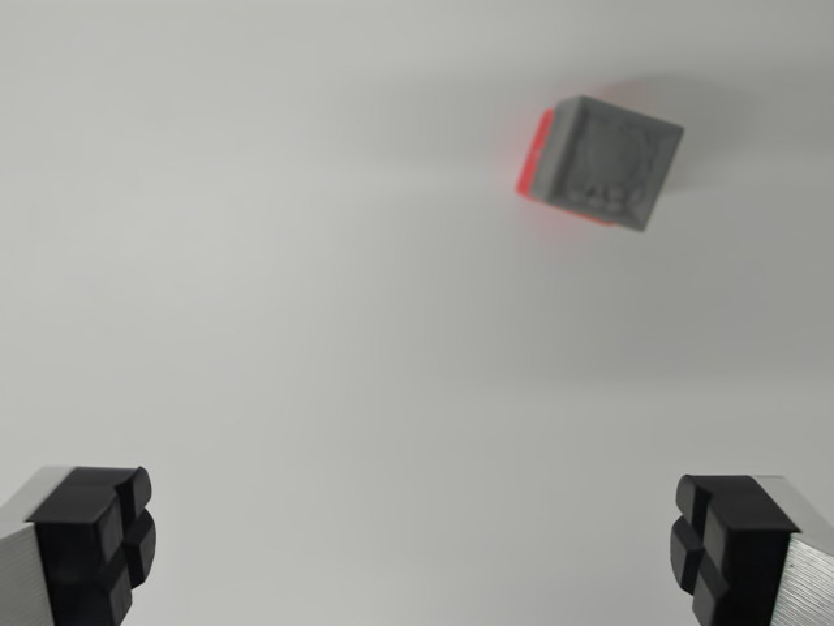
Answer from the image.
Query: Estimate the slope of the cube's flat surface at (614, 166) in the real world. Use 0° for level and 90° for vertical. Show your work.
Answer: Normal (right, down, forward): (-0.03, 0.24, -0.97)
Up: (-0.01, 0.25, -0.97)
Result: 1°.
